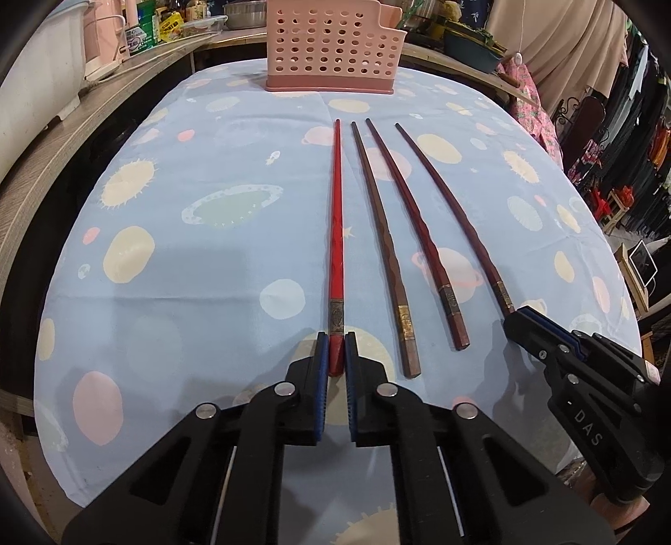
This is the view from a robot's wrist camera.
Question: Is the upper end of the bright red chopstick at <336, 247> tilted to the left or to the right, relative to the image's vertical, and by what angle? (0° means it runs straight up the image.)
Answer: 0 deg

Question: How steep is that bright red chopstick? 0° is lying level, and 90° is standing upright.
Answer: 0 deg

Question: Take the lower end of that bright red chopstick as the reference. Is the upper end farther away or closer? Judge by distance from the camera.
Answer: Farther away

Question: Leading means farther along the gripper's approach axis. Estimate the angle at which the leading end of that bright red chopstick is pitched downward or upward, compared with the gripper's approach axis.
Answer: 45 deg up

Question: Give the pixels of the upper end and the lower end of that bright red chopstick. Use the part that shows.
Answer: <336, 119> and <336, 376>

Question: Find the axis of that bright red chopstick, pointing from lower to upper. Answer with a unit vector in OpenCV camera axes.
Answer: (0.00, -0.87, 0.49)

